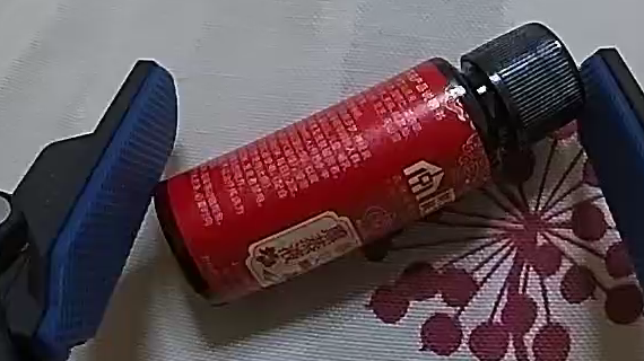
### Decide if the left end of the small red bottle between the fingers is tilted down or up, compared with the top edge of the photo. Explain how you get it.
Ends: left <175, 257>; right <571, 56>
Result: Down.

